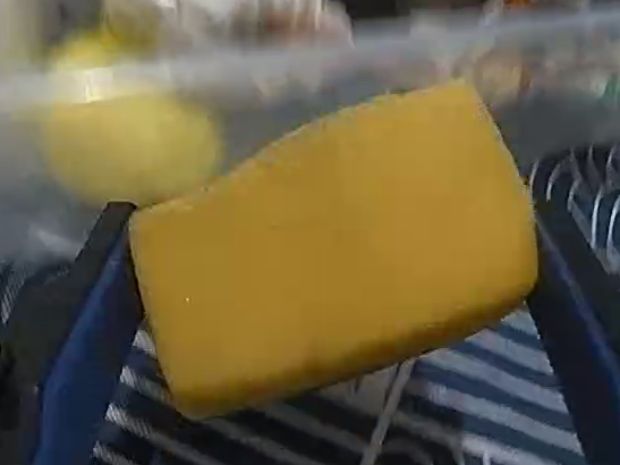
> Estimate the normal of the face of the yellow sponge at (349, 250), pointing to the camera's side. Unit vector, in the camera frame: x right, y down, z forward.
(0.09, -0.33, -0.94)
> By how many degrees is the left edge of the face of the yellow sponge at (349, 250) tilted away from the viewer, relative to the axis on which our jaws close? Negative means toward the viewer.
-6
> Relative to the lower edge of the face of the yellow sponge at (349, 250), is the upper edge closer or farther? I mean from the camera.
farther
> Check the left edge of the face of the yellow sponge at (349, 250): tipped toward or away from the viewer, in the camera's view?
toward
